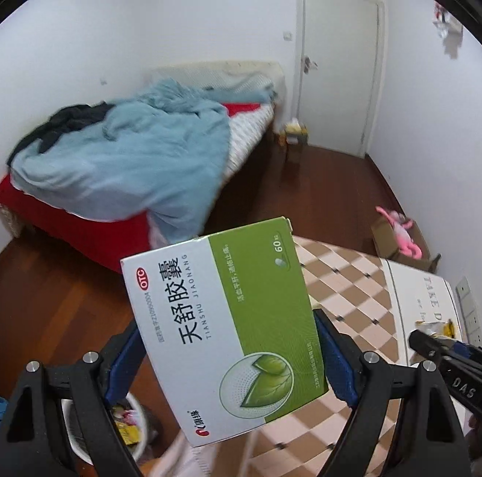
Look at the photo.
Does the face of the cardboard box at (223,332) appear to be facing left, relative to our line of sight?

Nope.

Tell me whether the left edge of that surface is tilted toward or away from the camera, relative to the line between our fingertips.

Toward.

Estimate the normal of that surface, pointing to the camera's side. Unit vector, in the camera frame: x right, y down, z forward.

[0.23, -0.19, -0.95]

